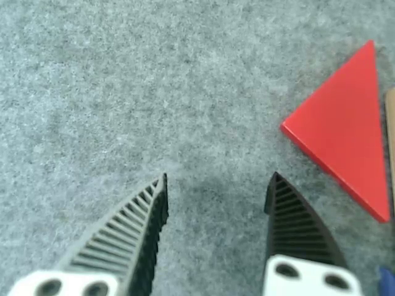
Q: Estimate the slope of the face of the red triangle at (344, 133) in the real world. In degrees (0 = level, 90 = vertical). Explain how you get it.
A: Normal (right, down, forward): x=-0.05, y=-0.22, z=-0.97
Up: x=-0.06, y=-0.22, z=-0.97
Result: 1 deg
